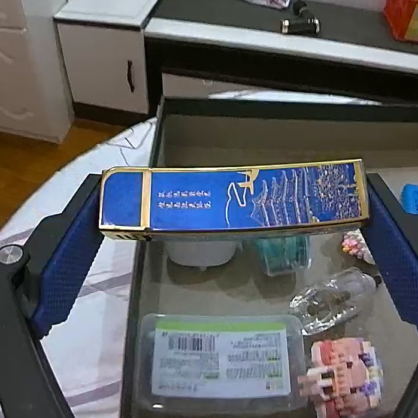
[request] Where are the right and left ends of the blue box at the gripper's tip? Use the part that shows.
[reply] (368,190) and (95,201)
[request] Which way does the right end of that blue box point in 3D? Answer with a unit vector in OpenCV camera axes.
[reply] x=1.00, y=-0.03, z=-0.05
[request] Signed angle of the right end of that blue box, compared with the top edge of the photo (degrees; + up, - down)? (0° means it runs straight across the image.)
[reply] 2
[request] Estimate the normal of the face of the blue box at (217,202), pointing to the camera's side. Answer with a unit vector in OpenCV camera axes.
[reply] x=-0.06, y=-0.28, z=-0.96
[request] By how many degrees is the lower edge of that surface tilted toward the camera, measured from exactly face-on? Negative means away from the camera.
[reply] 17
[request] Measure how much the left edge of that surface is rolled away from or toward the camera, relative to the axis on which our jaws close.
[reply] Away by 1 degree.
